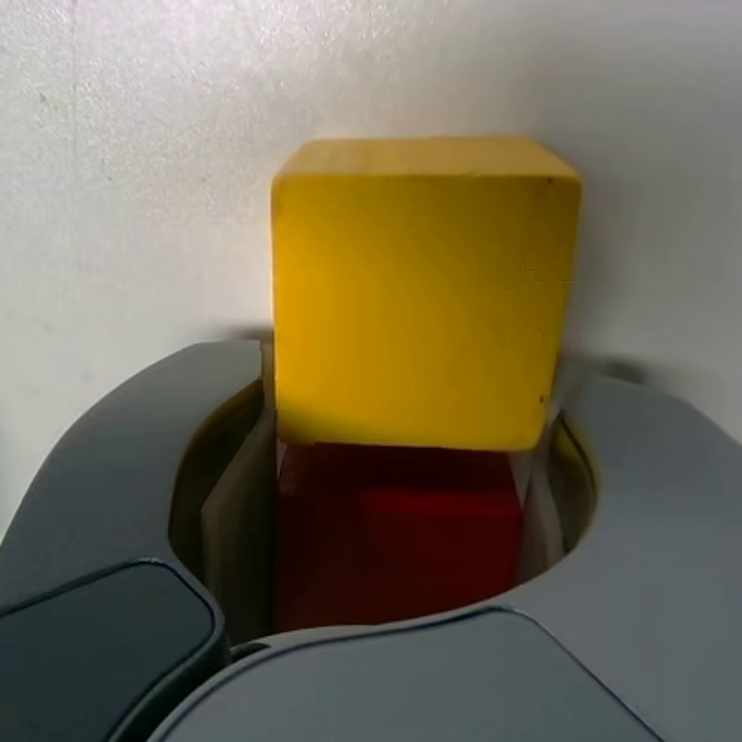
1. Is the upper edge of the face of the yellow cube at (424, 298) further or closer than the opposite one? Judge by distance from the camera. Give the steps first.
Normal (right, down, forward): (-0.02, 0.32, -0.95)
Result: Closer
